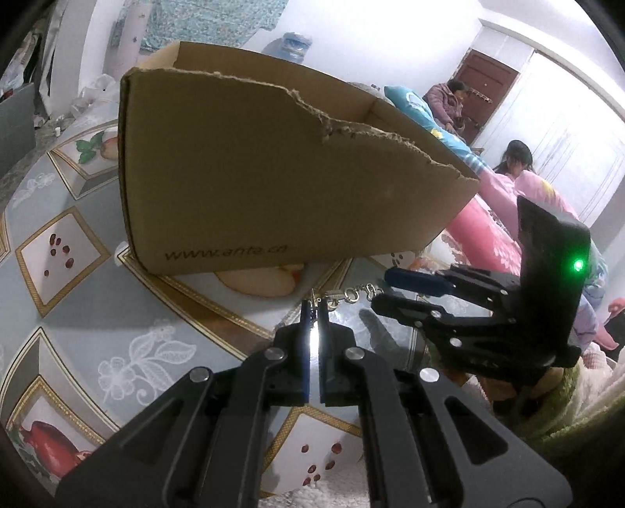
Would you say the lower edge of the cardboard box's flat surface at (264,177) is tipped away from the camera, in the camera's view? Yes
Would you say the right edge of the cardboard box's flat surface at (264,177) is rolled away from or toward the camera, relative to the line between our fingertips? Away
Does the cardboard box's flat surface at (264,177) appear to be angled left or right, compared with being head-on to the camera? Right
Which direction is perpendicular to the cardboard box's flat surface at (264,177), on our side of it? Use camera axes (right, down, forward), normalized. x=0.37, y=0.80, z=-0.48
